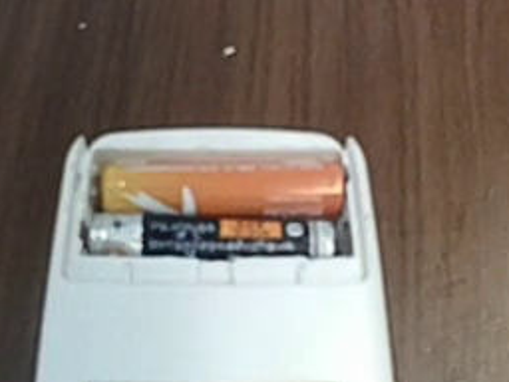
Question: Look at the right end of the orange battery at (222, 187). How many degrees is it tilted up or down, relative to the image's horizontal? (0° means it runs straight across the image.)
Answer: 1 degree down

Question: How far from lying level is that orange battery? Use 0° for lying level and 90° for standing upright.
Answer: 9 degrees

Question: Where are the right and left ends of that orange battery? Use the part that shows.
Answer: (345, 189) and (100, 185)

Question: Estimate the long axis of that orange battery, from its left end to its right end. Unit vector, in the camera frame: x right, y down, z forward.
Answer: (1.00, 0.01, 0.01)

